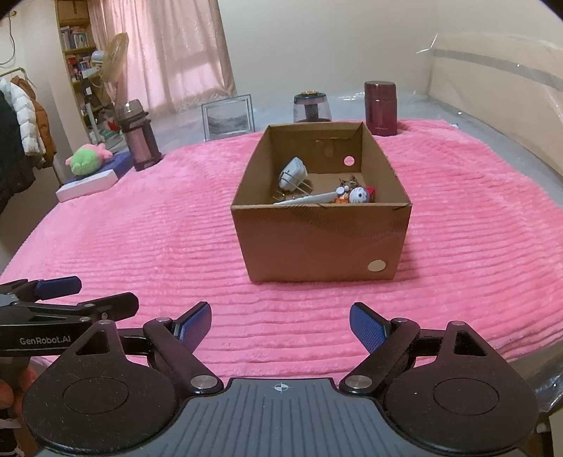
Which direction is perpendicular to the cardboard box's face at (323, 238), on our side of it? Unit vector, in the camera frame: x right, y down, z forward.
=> (-0.10, 0.62, -0.78)
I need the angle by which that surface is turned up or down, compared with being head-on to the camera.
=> 41° down
